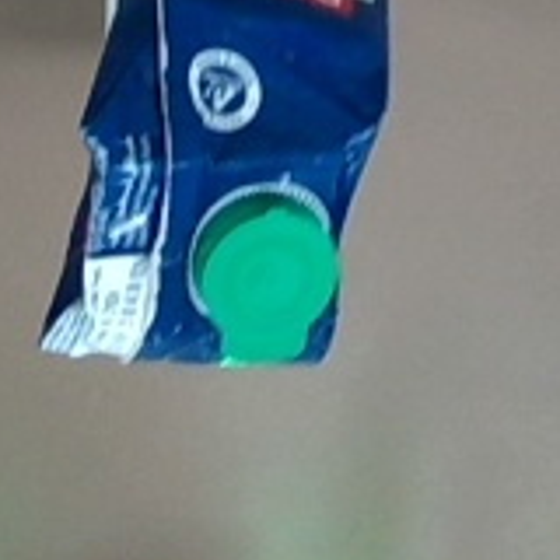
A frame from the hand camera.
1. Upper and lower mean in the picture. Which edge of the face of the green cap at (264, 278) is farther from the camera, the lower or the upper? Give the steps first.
Normal (right, down, forward): (0.12, 0.50, -0.86)
Result: the lower edge
